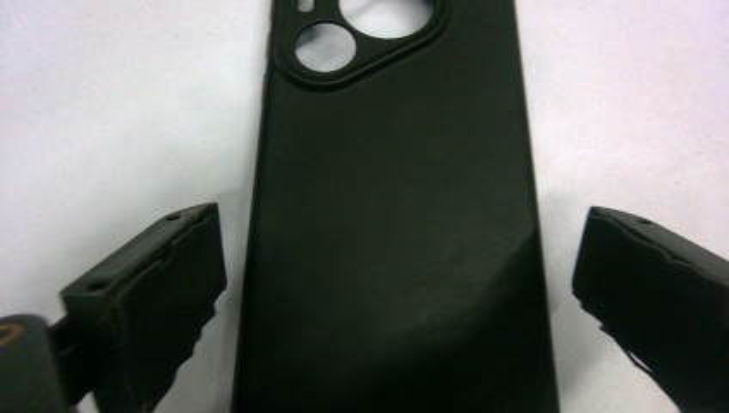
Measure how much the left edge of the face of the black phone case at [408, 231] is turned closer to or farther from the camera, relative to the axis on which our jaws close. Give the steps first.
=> Normal (right, down, forward): x=0.03, y=-0.23, z=-0.97
Line between the fingertips: x=1.00, y=0.01, z=0.00
Result: 2 degrees closer
